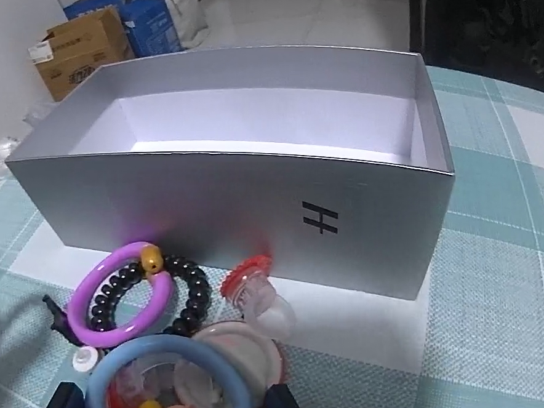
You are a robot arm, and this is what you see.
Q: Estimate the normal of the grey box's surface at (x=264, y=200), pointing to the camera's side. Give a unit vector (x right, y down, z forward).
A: [-0.23, 0.68, -0.70]
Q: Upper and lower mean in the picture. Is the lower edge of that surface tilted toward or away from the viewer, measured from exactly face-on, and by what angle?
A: away by 44°
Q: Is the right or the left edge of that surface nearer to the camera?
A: right
